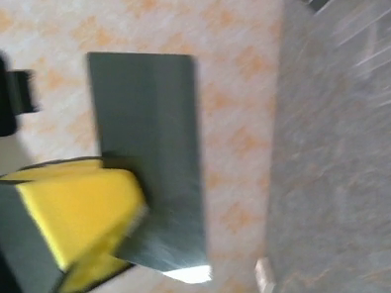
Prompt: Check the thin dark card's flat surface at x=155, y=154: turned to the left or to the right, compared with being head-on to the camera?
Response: left

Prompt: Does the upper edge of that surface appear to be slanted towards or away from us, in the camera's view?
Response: towards

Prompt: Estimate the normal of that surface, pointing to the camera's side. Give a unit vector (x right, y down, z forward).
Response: (-0.65, 0.18, -0.74)

